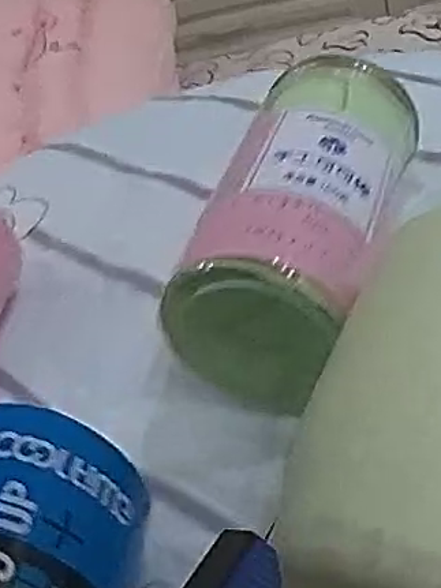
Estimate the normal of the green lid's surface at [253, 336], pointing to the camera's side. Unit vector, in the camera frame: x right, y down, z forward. (-0.33, 0.63, -0.70)
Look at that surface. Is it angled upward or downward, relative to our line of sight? down
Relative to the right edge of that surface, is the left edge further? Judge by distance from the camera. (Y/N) Y
